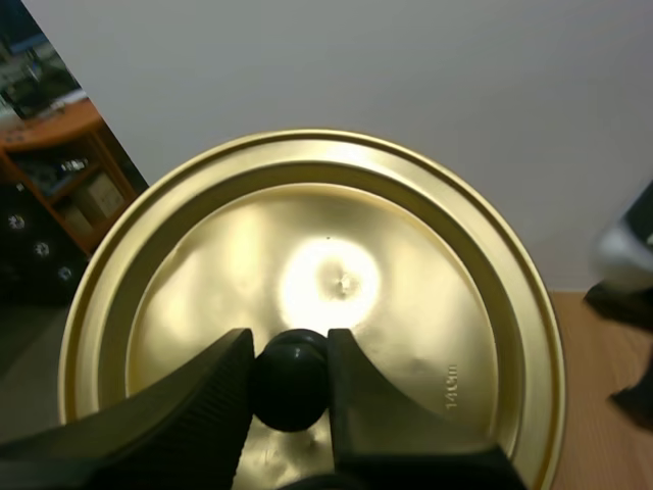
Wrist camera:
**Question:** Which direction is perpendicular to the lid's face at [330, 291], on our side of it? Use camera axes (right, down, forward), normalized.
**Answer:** x=-0.09, y=-0.22, z=-0.97

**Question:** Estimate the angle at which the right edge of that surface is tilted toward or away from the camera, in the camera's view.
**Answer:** 5 degrees toward

